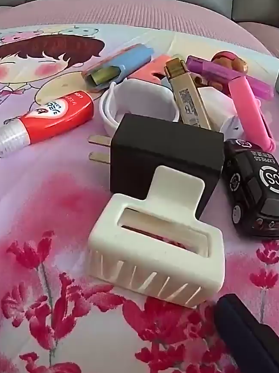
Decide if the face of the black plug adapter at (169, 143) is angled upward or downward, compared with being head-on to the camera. Up
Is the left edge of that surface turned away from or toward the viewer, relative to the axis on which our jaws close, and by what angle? Away by 6 deg
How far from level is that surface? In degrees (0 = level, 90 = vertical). 9 deg
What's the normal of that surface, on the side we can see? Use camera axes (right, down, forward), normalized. [0.04, -0.58, -0.82]
